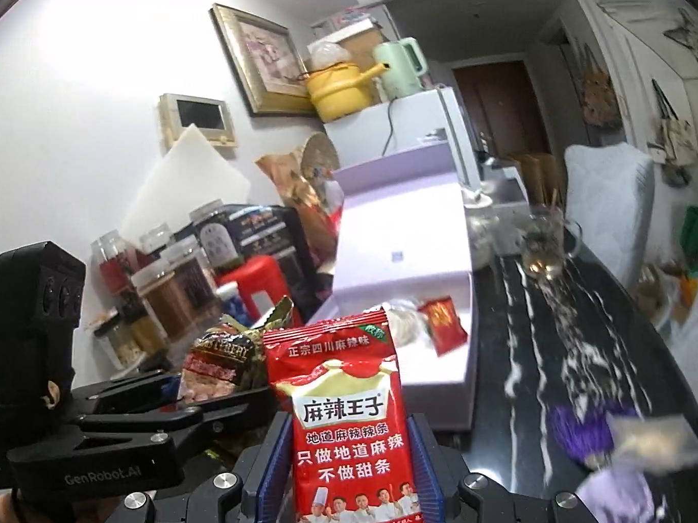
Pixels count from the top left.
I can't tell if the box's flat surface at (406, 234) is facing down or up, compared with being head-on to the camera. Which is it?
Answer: Up.
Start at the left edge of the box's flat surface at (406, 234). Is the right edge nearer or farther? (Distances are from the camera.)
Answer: Nearer.
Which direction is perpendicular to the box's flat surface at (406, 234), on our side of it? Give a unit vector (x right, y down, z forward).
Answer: x=-0.46, y=-0.50, z=-0.73
